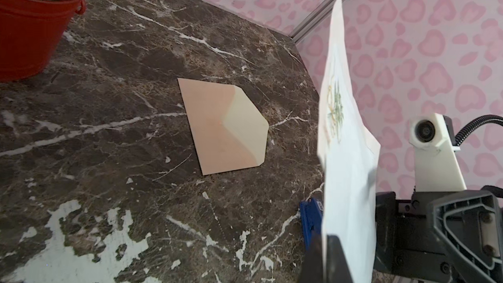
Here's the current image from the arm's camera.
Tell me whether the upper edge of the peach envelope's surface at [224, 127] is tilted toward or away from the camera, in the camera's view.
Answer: away
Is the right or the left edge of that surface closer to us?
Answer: left
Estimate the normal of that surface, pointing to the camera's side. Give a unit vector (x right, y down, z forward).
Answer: [0.61, -0.45, -0.65]
